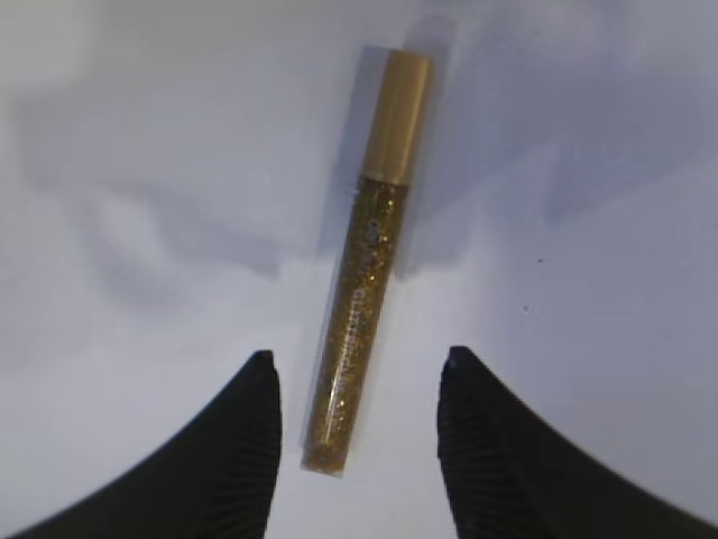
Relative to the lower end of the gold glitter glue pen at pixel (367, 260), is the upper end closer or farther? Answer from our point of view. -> closer
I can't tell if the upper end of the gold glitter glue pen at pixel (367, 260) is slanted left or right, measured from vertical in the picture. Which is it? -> right
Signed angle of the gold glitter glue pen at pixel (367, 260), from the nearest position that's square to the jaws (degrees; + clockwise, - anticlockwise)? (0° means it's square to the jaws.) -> 11
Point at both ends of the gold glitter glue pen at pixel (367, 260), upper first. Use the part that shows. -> (414, 53) and (320, 472)
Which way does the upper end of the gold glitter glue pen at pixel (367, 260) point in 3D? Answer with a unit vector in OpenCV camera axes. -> [0.20, -0.91, -0.35]
